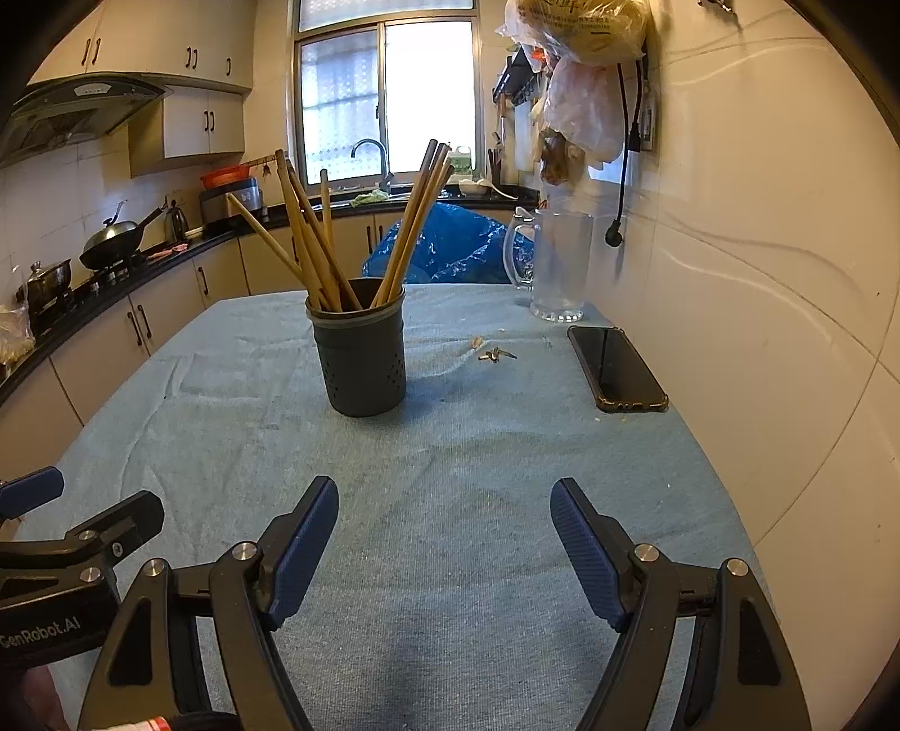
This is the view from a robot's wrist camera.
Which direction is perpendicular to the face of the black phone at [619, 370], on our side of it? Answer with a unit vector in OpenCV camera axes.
(-0.04, -0.84, -0.54)
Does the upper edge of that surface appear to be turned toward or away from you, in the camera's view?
away from me
